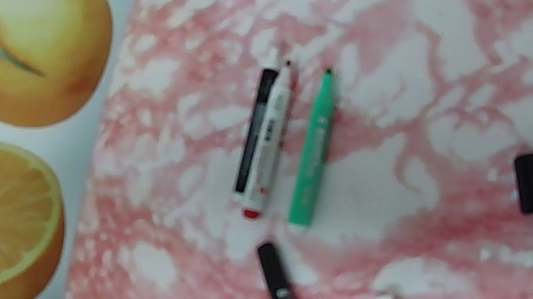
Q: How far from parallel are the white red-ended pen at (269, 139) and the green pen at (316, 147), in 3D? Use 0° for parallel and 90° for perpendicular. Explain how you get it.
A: Ends: upper (289, 60); lower (250, 218)
Axis, lower to upper (right, down, forward): (0.24, -0.96, 0.12)
Other ends: upper (331, 69); lower (299, 225)
Other axis, lower to upper: (0.22, -0.97, 0.14)
Result: 2 deg.
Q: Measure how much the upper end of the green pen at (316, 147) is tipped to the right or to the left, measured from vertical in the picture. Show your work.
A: Ends: upper (331, 69); lower (299, 225)
Result: To the right by 12 deg.
